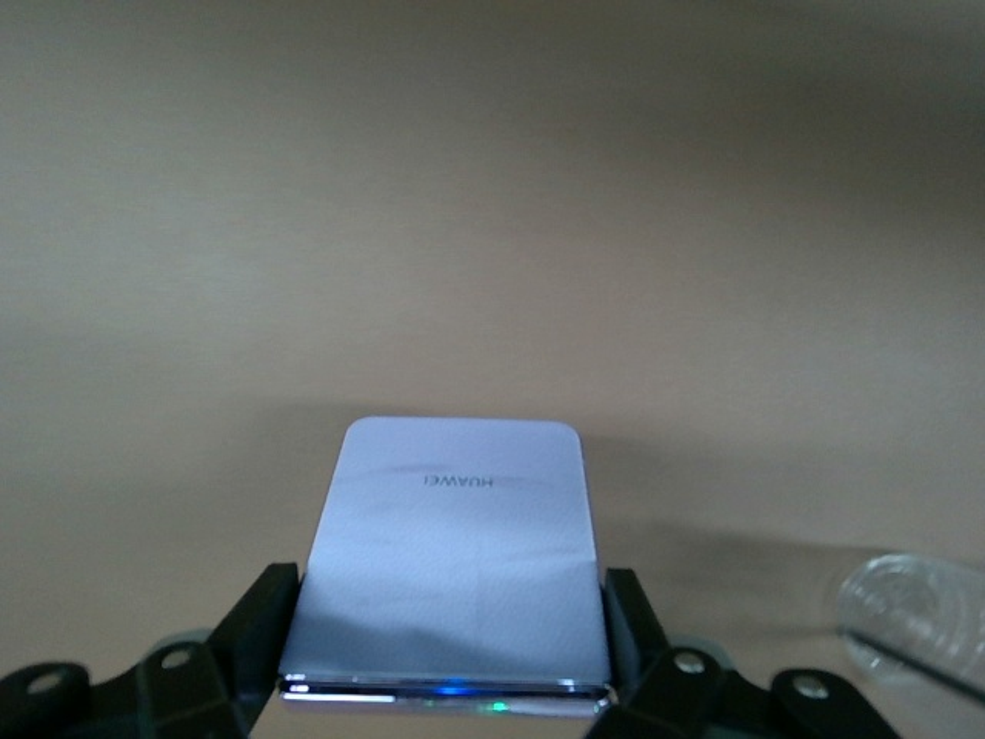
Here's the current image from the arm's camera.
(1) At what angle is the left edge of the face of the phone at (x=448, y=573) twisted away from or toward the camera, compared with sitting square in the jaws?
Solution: Toward by 2°.
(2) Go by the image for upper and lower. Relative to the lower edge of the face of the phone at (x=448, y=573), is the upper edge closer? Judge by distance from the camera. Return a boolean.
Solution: False
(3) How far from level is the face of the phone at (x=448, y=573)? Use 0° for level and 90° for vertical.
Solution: 54°.
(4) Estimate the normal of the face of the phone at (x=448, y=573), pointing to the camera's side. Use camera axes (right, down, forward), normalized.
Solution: (0.02, -0.79, -0.62)
